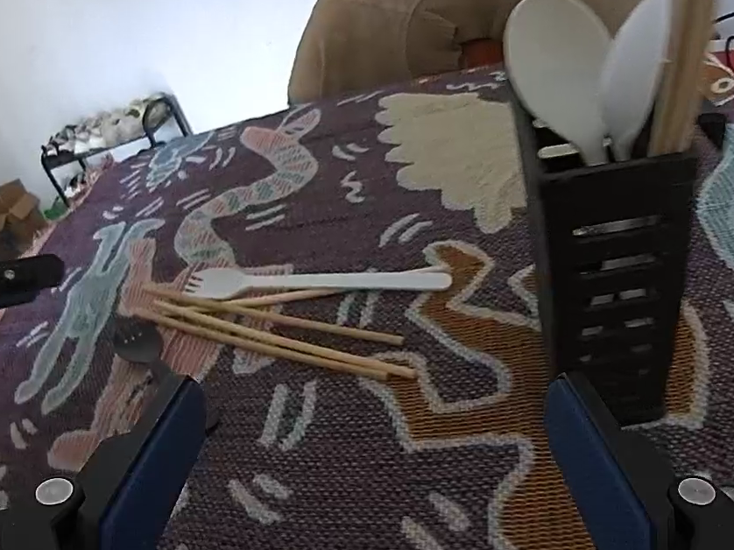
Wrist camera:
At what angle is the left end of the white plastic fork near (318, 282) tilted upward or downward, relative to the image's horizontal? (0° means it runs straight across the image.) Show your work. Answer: Ends: left (185, 282); right (451, 279)
Result: Downward by 1 deg
